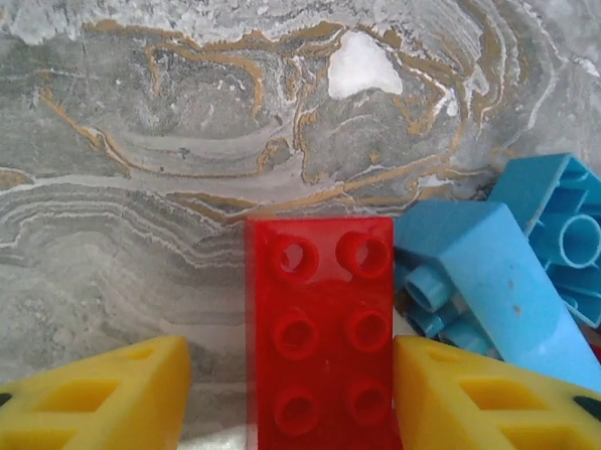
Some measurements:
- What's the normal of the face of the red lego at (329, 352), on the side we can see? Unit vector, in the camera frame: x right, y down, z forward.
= x=0.21, y=0.06, z=-0.98
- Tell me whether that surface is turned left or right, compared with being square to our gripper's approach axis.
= Right.
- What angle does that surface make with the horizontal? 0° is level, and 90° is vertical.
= 3°.
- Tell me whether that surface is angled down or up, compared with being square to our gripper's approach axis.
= Up.
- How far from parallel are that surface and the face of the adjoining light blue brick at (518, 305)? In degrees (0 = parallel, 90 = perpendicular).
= 3°.
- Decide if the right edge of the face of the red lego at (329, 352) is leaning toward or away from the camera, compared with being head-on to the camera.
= Away.
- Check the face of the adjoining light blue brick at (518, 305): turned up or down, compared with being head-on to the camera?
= Down.
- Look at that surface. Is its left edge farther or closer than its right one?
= Closer.
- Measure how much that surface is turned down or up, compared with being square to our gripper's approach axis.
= Up by 22°.
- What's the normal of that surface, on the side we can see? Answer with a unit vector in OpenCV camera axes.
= x=0.21, y=0.10, z=-0.97
